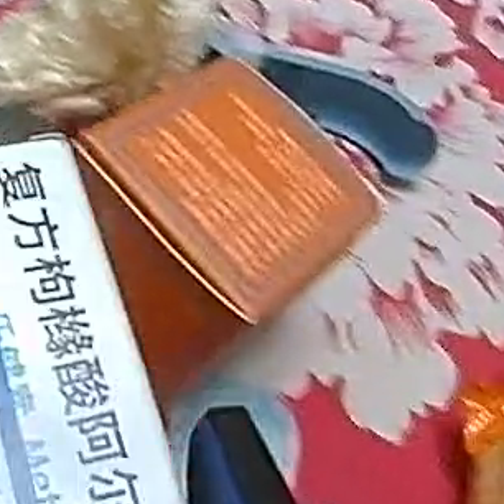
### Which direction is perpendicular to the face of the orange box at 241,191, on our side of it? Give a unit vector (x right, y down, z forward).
(0.49, -0.51, -0.71)

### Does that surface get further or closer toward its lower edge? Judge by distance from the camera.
closer

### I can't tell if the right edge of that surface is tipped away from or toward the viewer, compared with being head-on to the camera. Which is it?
away

